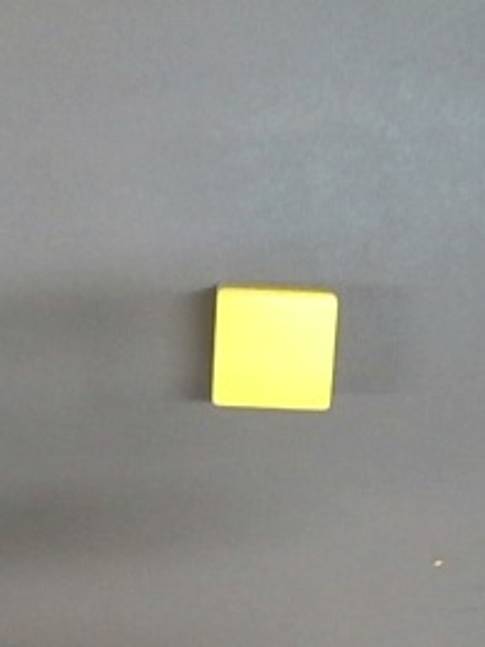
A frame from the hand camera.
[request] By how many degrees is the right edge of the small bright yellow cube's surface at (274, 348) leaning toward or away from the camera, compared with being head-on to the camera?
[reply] away by 4 deg
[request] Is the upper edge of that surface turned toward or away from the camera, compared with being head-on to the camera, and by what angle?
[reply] toward by 7 deg
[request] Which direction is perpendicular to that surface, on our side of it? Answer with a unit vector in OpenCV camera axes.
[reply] (0.04, 0.10, -0.99)
